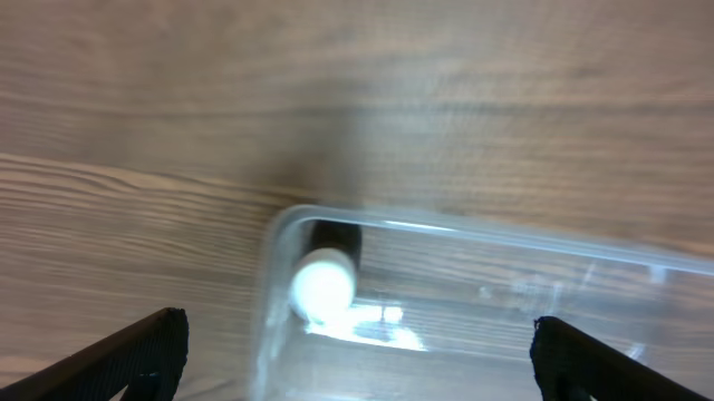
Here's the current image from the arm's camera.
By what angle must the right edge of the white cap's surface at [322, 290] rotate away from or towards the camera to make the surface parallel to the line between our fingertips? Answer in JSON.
{"turn": "away", "degrees": 3}
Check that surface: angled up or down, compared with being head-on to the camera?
Down
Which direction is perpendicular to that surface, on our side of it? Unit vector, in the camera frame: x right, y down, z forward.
x=-0.05, y=0.21, z=-0.98
